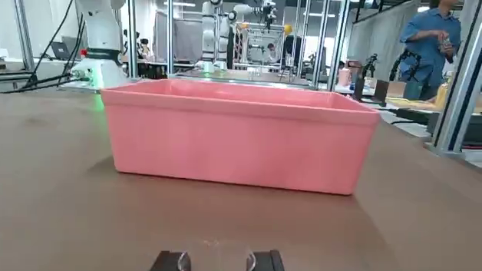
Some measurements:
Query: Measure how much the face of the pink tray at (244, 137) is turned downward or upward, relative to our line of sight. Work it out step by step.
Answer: Normal (right, down, forward): x=-0.09, y=0.32, z=-0.94
Result: downward by 19°
